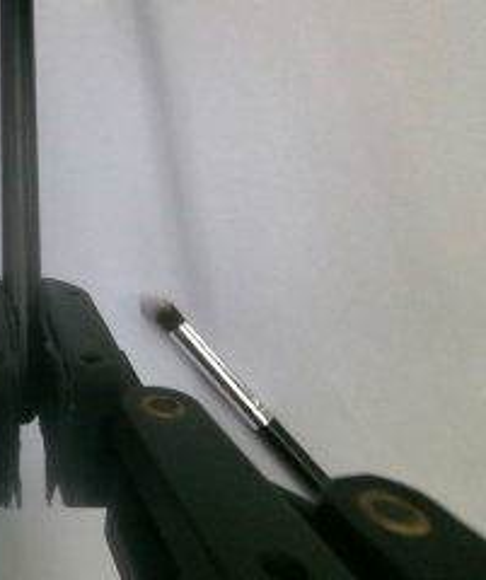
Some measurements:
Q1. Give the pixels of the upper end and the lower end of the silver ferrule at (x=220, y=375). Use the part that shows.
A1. (x=178, y=328) and (x=266, y=426)

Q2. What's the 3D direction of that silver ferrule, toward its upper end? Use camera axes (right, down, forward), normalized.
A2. [-0.64, -0.76, -0.15]

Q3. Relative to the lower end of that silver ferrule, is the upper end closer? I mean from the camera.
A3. Yes.

